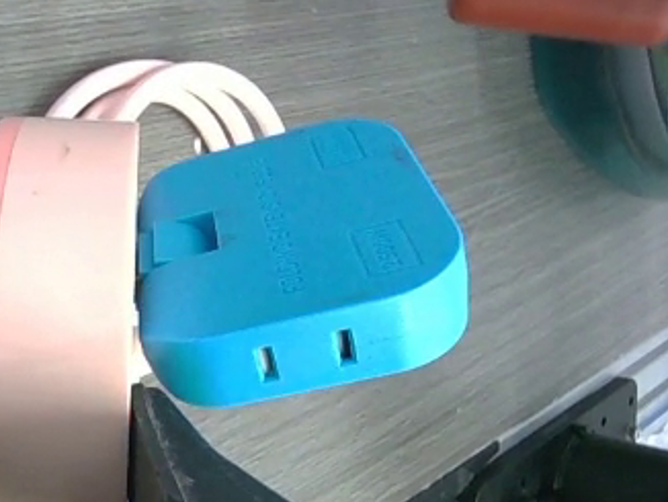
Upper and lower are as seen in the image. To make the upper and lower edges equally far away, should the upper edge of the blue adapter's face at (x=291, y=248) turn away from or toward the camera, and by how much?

Turn it 51° toward the camera

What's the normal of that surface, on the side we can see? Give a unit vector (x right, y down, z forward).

(-0.11, -0.77, -0.63)

